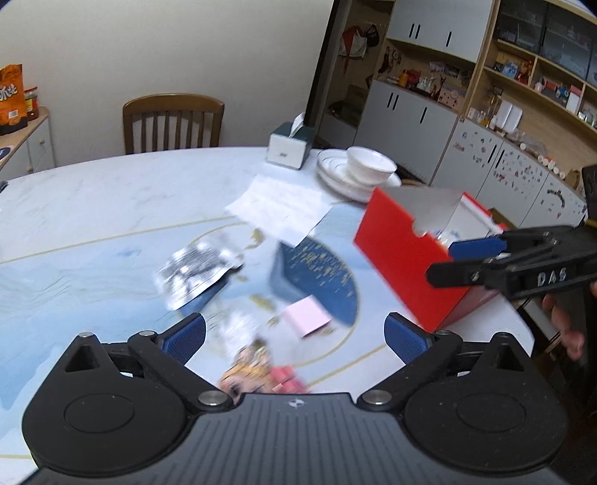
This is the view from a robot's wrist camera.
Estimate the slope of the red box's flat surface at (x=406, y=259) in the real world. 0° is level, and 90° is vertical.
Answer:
90 degrees
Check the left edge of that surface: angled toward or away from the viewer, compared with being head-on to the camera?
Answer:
Away
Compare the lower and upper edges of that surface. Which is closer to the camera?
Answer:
Upper
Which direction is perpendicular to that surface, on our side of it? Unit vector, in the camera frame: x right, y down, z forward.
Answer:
[-0.88, 0.10, -0.46]
